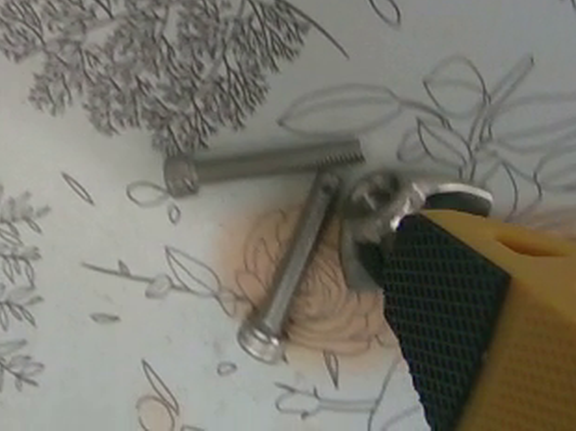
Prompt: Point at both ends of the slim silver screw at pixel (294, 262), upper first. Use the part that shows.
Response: (334, 172) and (253, 357)

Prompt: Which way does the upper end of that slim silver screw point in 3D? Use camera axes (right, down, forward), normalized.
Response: (0.41, -0.88, -0.23)

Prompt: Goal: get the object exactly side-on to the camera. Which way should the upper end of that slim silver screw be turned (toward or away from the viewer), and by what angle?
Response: turn it away from the viewer by 16 degrees

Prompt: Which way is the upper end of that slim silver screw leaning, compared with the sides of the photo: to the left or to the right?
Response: to the right

